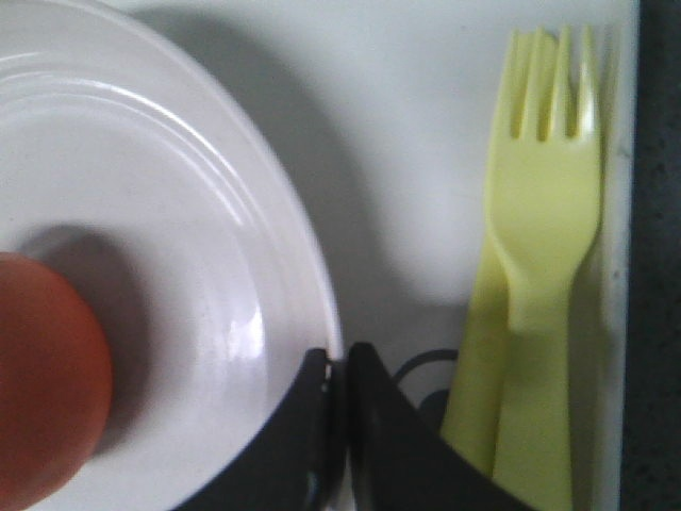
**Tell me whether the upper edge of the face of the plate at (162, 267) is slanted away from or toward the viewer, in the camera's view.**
Toward.

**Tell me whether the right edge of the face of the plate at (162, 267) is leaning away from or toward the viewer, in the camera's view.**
Toward.

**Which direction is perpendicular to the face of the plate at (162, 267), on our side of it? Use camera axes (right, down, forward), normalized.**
x=-0.26, y=0.12, z=-0.96

